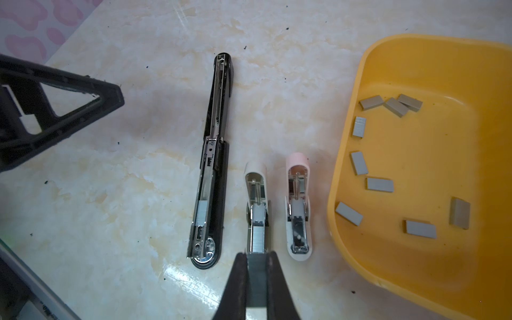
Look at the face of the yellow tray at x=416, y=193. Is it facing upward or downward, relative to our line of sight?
up

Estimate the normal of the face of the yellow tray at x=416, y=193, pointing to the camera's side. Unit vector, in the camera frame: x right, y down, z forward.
x=-0.14, y=-0.34, z=-0.93

